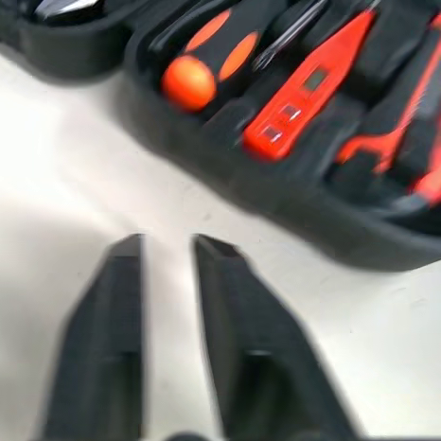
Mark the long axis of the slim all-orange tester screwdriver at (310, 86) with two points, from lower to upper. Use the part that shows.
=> (256, 153) and (378, 3)
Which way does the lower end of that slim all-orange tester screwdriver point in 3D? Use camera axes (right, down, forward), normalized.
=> x=-0.51, y=0.67, z=-0.54
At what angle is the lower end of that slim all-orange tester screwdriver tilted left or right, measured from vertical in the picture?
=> 39° left
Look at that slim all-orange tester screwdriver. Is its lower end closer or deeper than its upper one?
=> closer
